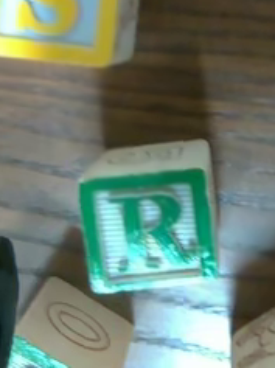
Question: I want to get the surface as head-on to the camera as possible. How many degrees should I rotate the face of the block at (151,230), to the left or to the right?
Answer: turn it 9 degrees to the right

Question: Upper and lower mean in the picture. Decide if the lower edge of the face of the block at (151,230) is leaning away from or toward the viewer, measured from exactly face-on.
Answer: away from the viewer

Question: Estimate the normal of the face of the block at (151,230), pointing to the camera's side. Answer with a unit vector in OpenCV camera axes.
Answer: (-0.16, 0.31, -0.94)

